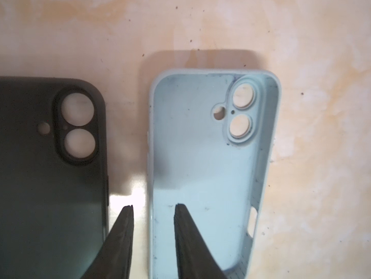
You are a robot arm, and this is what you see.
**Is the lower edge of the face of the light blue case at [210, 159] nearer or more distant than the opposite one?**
More distant.

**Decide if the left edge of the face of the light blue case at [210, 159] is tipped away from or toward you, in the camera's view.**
Toward me.

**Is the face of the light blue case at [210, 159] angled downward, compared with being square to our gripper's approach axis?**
Nope.

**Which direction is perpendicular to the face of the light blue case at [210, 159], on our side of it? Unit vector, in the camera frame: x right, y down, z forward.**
x=0.33, y=0.33, z=-0.88

